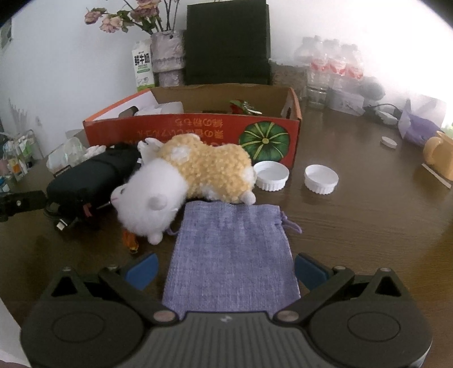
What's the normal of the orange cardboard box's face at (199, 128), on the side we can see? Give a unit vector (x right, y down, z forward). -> [-0.22, 0.61, -0.76]
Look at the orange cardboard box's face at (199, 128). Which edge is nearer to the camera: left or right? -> Right
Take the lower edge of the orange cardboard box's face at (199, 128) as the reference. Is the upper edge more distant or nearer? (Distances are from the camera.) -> Nearer
